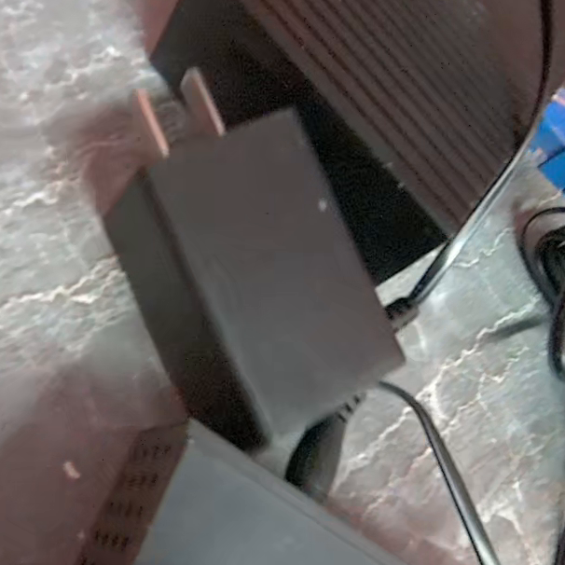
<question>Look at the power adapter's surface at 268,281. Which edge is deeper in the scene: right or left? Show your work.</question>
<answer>Normal (right, down, forward): x=0.49, y=-0.30, z=-0.82
Result: right</answer>
